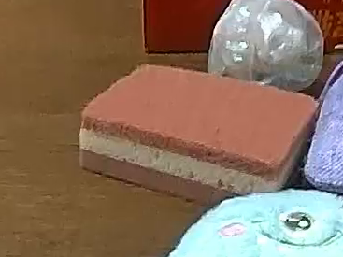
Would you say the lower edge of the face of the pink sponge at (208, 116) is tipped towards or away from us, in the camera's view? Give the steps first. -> Normal (right, down, forward): [0.03, -0.87, -0.49]
Result: towards
